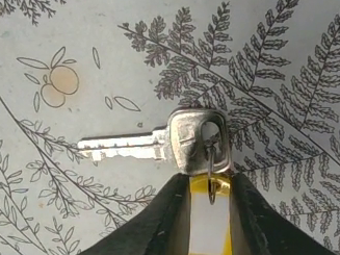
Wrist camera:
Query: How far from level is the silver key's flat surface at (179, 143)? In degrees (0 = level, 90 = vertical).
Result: 0 degrees.
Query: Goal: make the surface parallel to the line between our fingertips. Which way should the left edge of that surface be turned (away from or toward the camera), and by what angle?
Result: Turn it 5 degrees toward the camera.
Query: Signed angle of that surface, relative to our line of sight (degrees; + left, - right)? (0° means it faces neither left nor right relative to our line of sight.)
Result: 10
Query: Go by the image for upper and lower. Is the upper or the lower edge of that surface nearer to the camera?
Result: The upper edge.
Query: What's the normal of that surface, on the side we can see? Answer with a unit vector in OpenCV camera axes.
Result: (-0.17, 0.43, -0.89)
